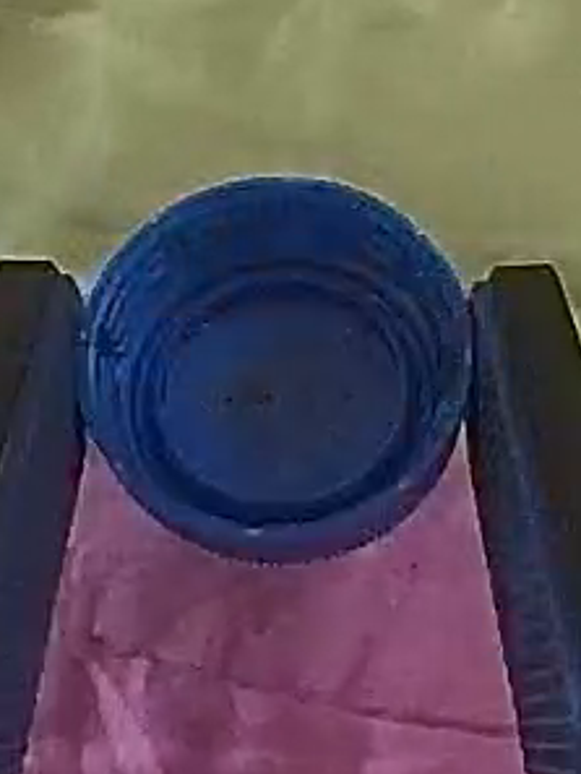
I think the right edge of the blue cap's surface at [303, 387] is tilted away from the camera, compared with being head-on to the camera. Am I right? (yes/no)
No.
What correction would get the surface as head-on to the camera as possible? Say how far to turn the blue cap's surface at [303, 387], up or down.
Turn it down by 6 deg.
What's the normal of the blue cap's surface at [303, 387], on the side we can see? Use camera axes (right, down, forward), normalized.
[-0.19, -0.10, -0.98]
